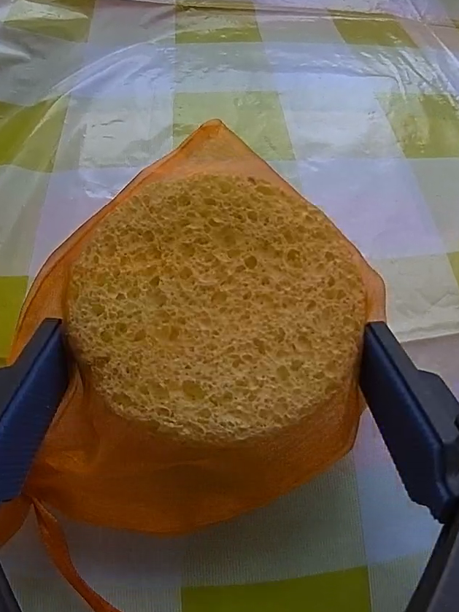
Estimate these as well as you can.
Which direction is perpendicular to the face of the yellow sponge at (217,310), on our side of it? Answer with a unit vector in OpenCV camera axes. [0.09, -0.37, -0.93]
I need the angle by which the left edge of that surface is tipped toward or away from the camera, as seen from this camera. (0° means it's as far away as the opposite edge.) toward by 4°
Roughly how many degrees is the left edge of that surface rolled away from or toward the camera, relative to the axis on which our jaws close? toward by 2°
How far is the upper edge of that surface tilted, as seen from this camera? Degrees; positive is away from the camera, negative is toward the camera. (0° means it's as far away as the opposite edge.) 21
